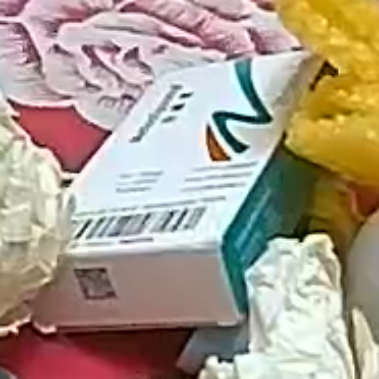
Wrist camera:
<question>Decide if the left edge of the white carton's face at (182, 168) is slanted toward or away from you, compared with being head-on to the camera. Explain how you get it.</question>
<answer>Normal (right, down, forward): [-0.30, -0.85, -0.42]
Result: Away from me.</answer>
